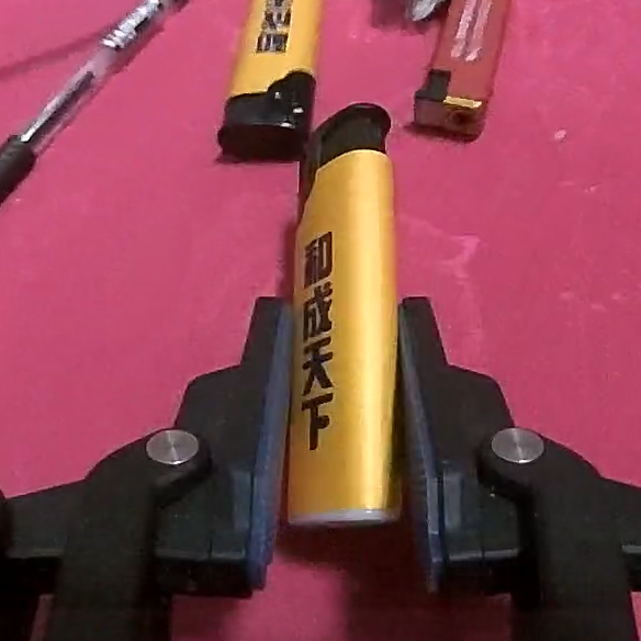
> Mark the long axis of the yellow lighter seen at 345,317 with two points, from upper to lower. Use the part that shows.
349,104 and 340,527
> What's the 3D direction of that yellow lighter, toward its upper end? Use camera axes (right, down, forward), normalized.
x=0.04, y=-0.90, z=0.43
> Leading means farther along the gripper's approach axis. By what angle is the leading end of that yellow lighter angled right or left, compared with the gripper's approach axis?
2° right
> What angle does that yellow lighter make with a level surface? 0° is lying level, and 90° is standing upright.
0°
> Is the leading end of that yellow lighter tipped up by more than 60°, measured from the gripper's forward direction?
no
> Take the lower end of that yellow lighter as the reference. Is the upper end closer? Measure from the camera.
no
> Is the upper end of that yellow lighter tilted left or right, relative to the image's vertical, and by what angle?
1° right
